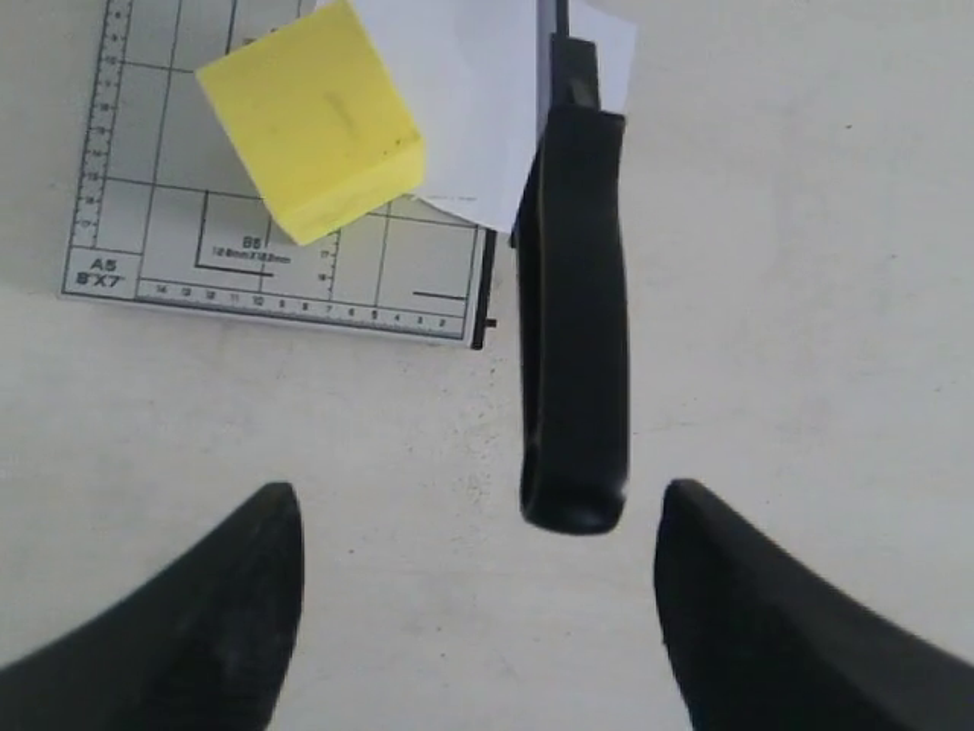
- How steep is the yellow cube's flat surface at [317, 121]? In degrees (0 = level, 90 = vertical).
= 0 deg
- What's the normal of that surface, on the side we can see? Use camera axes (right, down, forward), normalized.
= x=0.07, y=0.00, z=-1.00
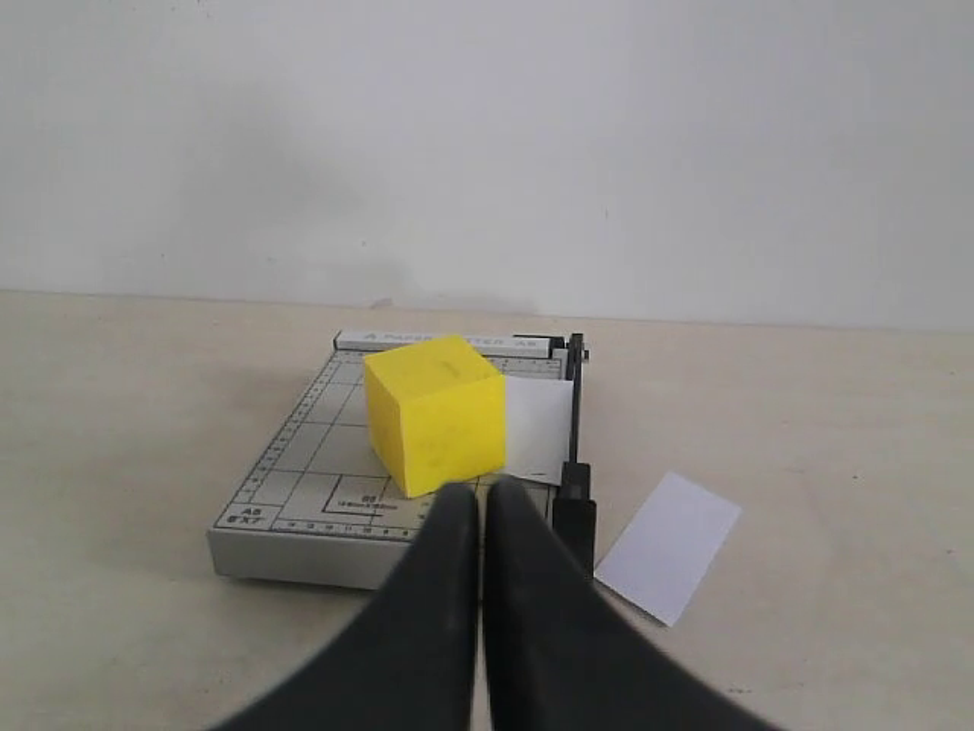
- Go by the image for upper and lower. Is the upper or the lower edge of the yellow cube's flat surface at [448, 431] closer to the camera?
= the upper edge
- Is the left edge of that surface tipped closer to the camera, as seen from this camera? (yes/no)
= yes
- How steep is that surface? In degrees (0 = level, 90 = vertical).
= 90 deg
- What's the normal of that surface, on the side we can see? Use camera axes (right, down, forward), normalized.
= x=0.46, y=0.42, z=-0.78
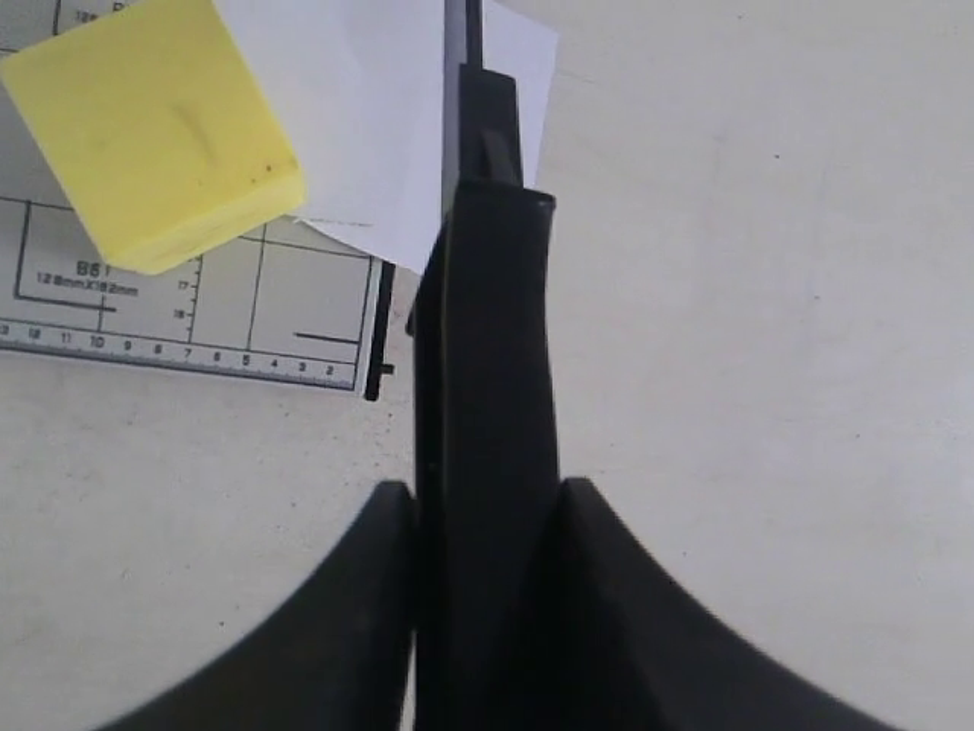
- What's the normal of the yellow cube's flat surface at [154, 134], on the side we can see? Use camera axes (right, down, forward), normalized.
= x=0.20, y=0.04, z=-0.98
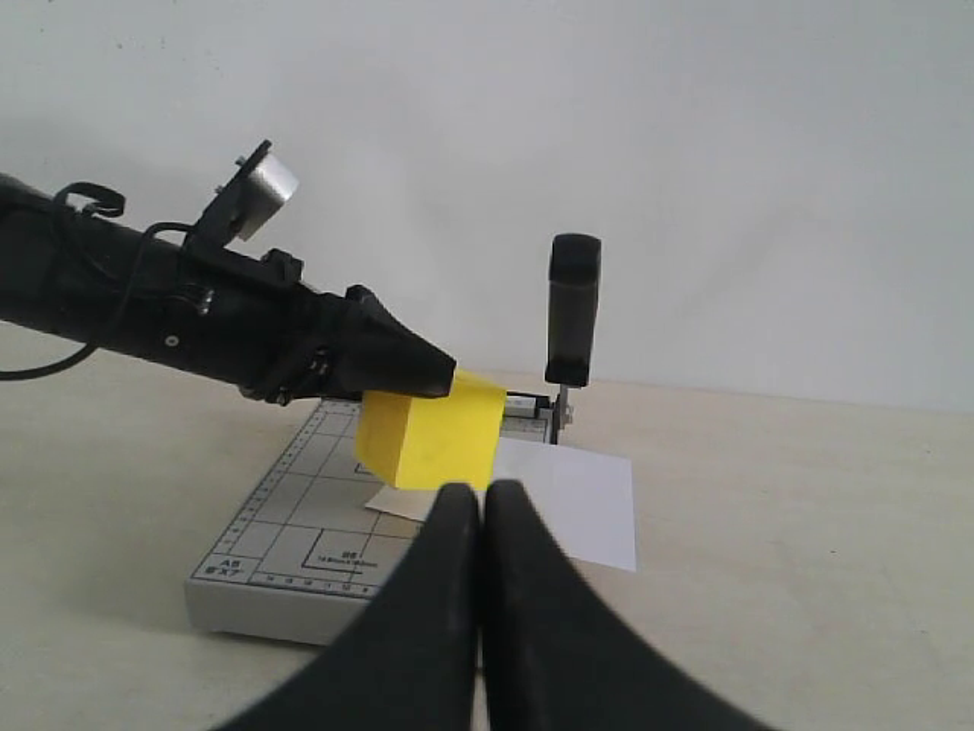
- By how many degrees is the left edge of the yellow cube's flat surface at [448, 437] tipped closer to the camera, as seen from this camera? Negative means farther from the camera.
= 23
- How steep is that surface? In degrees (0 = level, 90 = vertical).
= 76 deg
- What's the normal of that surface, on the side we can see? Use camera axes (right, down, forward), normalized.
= x=0.42, y=0.16, z=-0.89
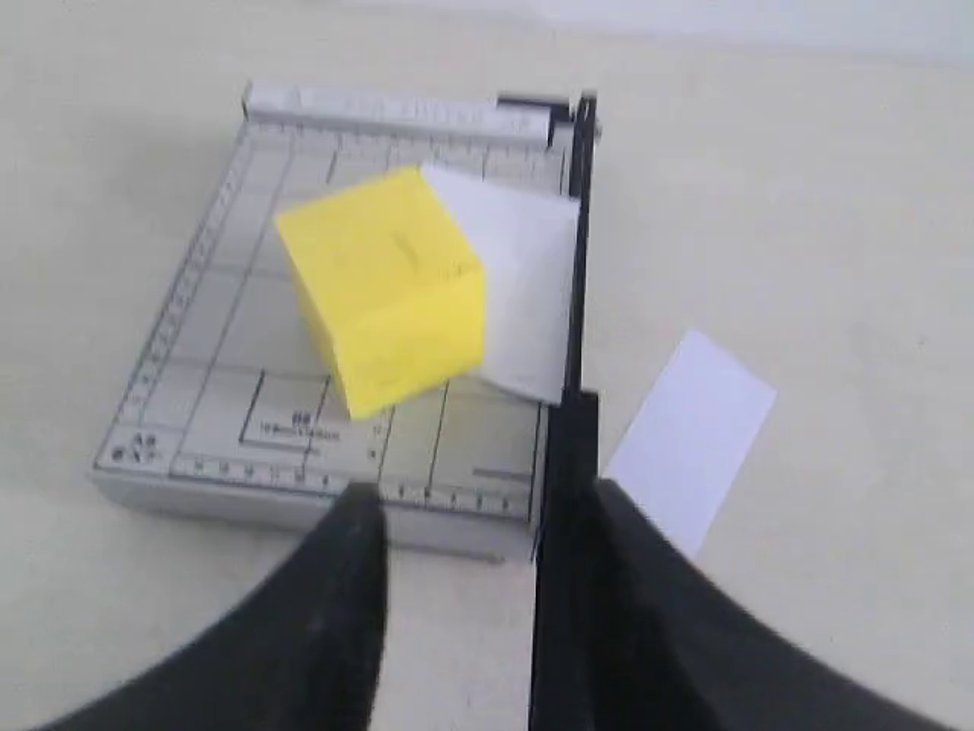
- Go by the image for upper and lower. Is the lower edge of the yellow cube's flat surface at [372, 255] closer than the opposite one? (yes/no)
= yes
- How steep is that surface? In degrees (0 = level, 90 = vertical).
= 0 deg
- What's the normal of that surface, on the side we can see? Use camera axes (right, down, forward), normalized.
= x=0.00, y=-0.51, z=-0.86
